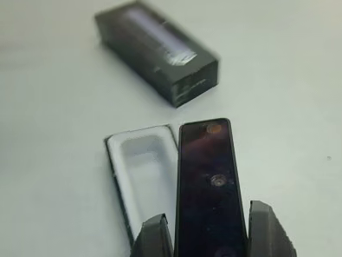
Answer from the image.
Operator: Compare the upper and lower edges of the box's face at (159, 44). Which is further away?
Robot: Upper.
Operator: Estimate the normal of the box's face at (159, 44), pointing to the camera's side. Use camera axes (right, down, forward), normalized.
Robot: [-0.08, -0.67, -0.73]
